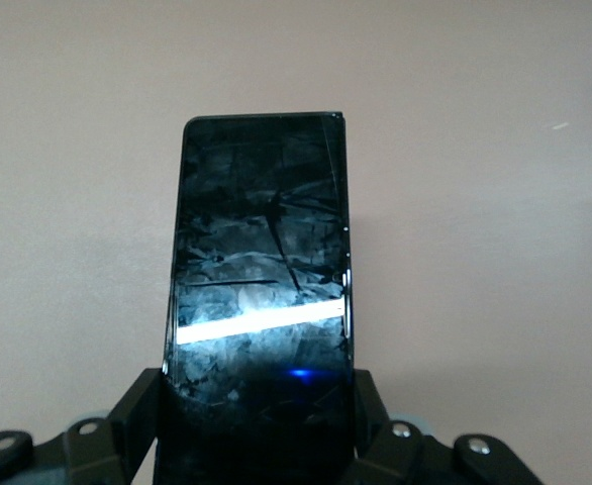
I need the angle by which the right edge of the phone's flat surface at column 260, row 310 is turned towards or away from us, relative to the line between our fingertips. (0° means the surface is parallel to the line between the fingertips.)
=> towards by 4°
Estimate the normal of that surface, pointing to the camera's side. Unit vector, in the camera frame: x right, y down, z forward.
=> x=-0.03, y=-0.28, z=-0.96
